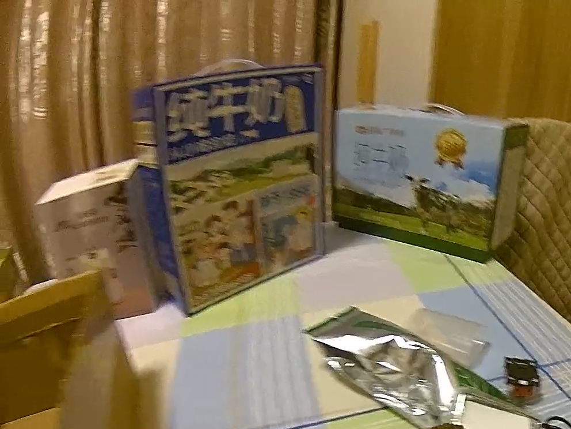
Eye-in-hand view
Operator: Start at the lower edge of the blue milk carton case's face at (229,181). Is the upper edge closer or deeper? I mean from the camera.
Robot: closer
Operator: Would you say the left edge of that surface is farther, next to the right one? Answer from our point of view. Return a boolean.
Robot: false
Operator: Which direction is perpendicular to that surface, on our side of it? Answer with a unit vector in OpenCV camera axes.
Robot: (0.55, 0.21, -0.81)
